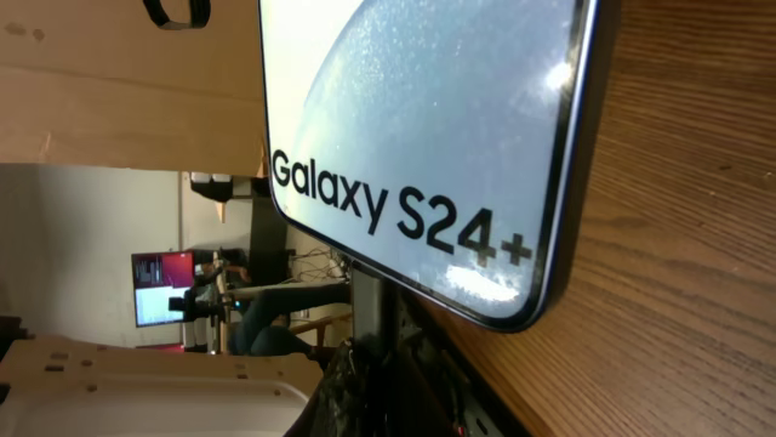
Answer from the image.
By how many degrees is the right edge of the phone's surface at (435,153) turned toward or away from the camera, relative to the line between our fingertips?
44 degrees toward.
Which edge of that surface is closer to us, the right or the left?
Right.
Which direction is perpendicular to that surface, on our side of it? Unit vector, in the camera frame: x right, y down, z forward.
x=-0.70, y=0.16, z=-0.70
